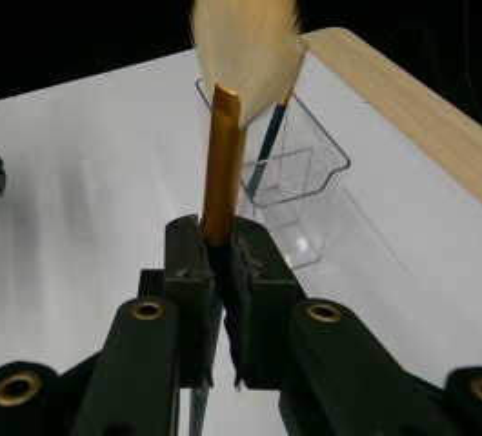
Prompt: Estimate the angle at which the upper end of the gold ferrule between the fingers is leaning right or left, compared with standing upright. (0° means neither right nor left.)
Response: 6 degrees right

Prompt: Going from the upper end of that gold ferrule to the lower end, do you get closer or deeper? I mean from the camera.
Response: Deeper

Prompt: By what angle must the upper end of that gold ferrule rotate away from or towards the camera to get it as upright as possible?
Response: Turn it 23 degrees towards the camera

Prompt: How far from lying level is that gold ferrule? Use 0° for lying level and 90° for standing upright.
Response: 67 degrees

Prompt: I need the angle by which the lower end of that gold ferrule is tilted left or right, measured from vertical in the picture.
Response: 4 degrees left

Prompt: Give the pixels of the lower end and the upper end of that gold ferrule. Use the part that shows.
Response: column 218, row 244 and column 230, row 84

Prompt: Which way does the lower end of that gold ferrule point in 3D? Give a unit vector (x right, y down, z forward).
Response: (-0.09, 0.88, 0.47)

